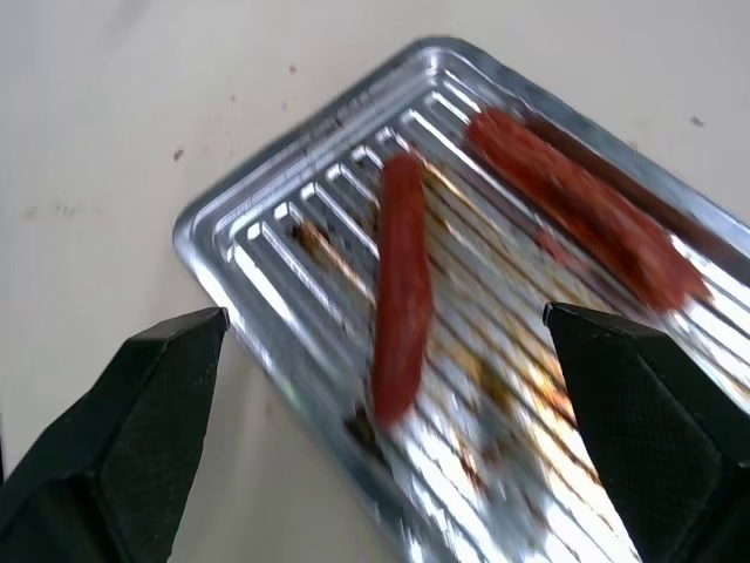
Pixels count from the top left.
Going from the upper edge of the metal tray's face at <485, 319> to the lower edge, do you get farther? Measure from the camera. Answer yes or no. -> no
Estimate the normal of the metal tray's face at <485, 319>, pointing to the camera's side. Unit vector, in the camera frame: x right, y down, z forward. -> (-0.06, -0.40, -0.91)
